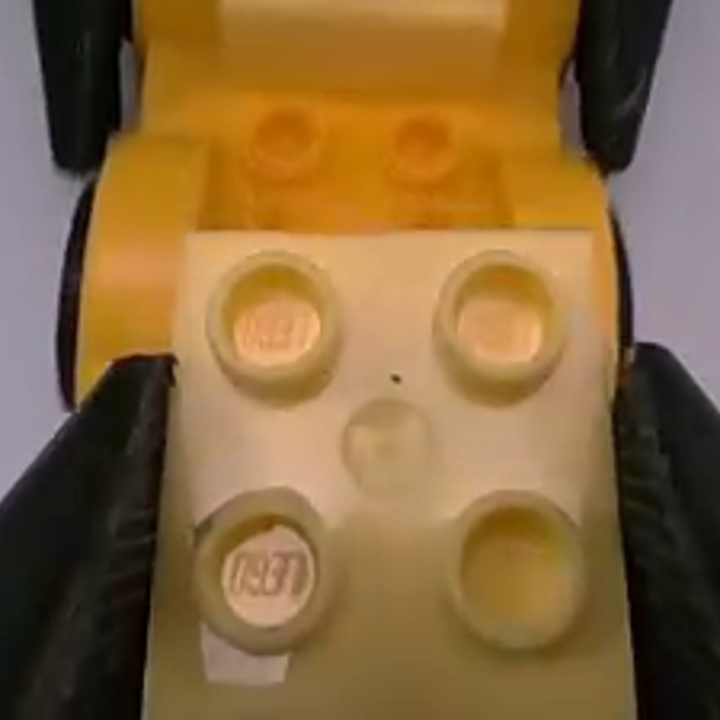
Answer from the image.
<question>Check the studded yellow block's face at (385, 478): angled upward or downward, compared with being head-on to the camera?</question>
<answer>Up.</answer>
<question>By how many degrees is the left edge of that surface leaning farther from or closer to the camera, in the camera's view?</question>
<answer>Closer by 1 degree.</answer>
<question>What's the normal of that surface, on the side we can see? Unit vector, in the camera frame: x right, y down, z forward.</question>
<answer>[-0.01, -0.23, -0.97]</answer>
